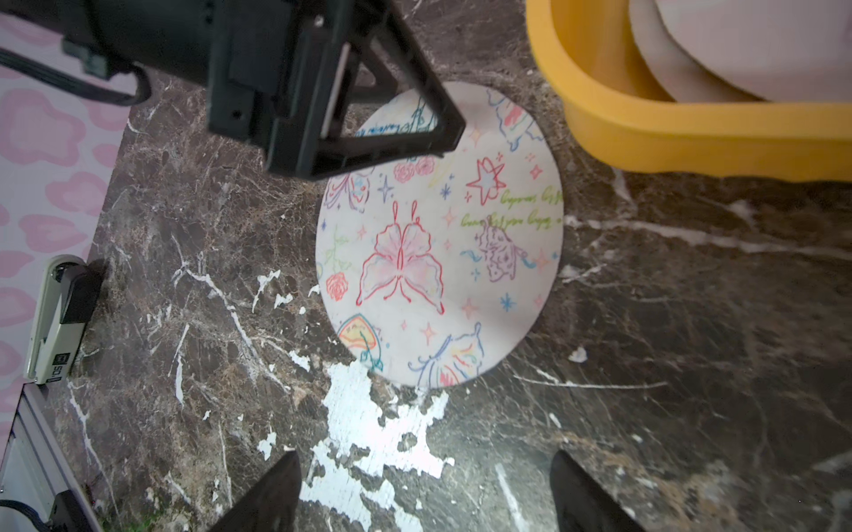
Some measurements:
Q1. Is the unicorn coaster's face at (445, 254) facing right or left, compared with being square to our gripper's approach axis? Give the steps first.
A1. Normal (right, down, forward): (-0.41, -0.12, -0.90)
Fingers: (0.00, -0.45, 0.90)
Result: left

